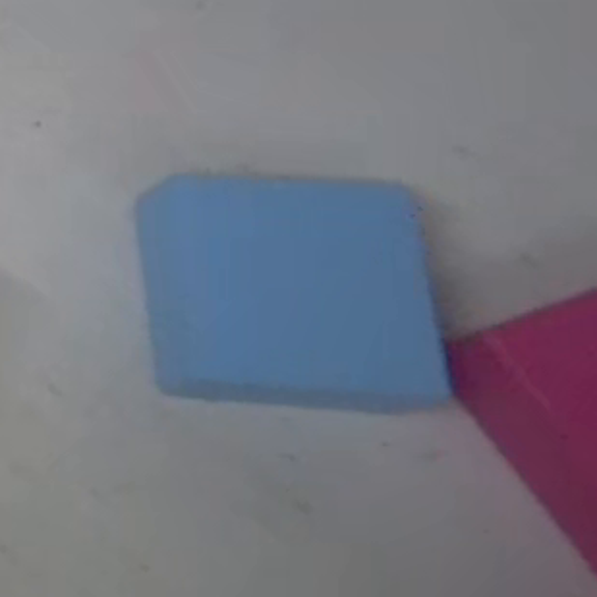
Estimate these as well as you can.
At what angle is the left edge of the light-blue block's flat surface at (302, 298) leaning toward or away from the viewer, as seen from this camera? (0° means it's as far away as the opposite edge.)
Toward by 22 degrees
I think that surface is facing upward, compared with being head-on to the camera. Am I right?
Yes
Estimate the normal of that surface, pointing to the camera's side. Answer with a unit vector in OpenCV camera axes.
x=0.36, y=-0.26, z=-0.90
